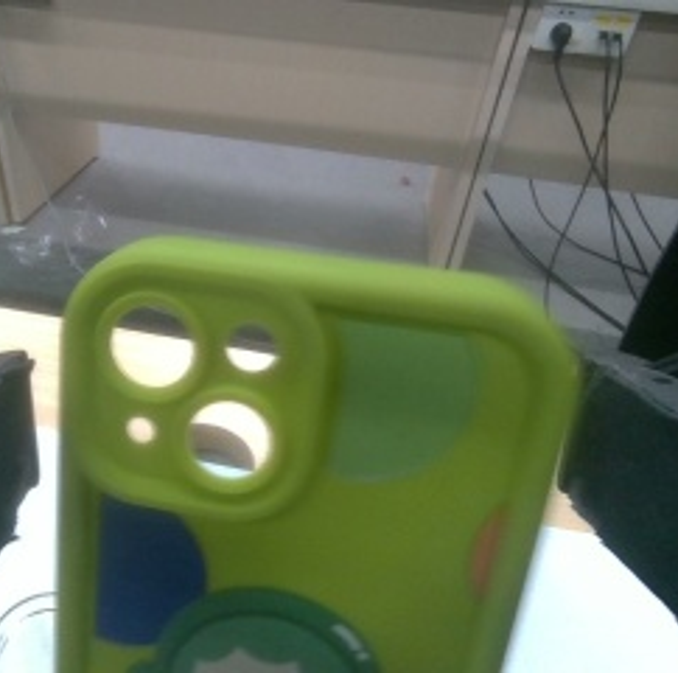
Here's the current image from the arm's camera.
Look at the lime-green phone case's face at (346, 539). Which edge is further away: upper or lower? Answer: Lower
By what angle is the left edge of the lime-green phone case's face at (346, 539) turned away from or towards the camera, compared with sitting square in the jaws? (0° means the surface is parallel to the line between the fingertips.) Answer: Away by 5 deg
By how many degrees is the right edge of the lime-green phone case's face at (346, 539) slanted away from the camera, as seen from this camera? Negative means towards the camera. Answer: 4
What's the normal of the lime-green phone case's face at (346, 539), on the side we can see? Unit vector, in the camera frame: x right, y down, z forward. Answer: [0.07, 0.28, -0.96]
